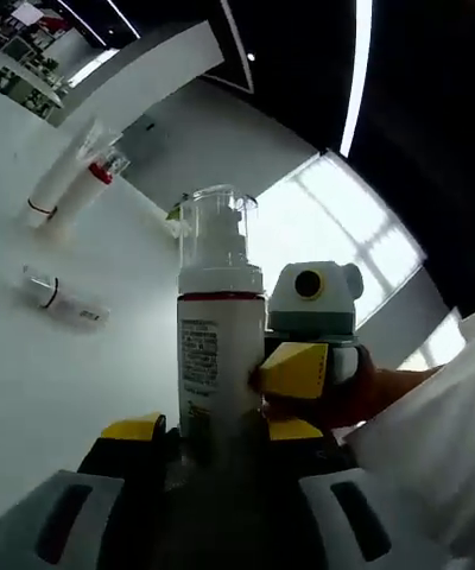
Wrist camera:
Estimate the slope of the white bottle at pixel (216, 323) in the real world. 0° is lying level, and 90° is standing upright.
35°
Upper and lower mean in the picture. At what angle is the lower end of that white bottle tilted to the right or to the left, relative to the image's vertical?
2° to the right
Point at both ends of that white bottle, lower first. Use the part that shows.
(220, 461) and (210, 186)
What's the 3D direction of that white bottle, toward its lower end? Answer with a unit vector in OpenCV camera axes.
[0.05, 0.99, -0.13]
